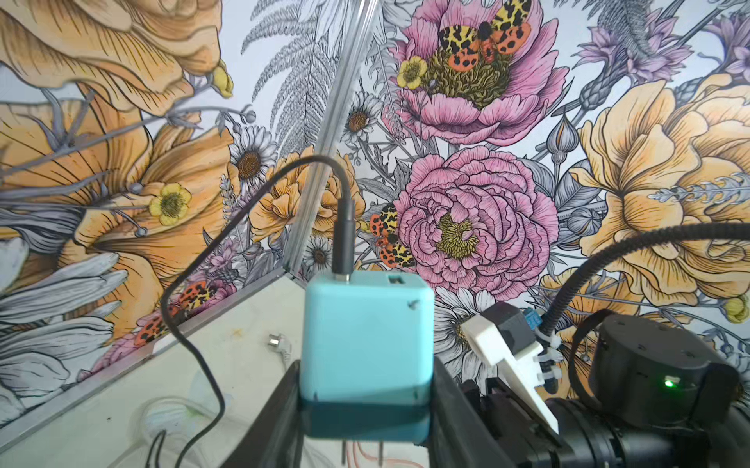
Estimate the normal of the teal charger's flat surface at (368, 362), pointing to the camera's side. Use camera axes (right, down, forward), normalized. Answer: (0.03, 0.00, -1.00)
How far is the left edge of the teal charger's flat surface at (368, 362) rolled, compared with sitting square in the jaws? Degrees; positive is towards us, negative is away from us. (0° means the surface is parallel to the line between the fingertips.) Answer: -1
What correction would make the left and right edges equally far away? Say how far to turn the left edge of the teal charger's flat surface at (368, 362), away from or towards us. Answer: 0°
